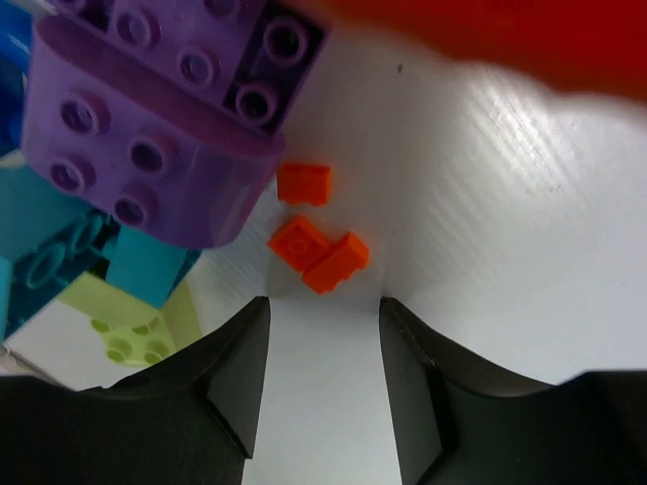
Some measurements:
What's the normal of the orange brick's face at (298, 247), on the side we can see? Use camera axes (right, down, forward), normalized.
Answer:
(-0.14, 0.43, -0.89)
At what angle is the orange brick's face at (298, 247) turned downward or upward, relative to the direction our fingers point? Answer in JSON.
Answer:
{"direction": "up", "degrees": 23}
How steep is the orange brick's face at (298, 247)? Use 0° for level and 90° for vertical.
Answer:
6°
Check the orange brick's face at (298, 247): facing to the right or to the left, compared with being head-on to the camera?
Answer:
left
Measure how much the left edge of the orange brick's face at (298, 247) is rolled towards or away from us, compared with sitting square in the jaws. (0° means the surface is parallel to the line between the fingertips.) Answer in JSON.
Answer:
{"direction": "away", "degrees": 8}
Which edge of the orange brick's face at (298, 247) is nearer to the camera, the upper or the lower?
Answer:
the upper edge
